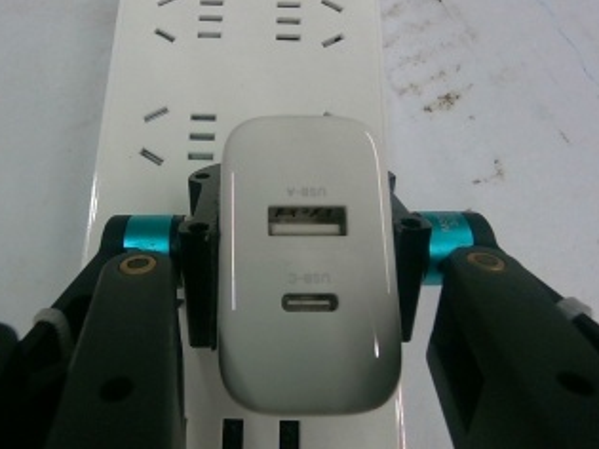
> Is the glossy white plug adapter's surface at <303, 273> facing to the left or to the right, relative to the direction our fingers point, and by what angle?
1° to the left
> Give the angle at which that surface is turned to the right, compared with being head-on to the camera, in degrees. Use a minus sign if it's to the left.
6
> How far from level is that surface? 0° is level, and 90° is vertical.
1°
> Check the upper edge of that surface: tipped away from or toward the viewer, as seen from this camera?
away from the viewer
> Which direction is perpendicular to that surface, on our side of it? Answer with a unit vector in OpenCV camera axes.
x=0.10, y=-0.26, z=-0.96
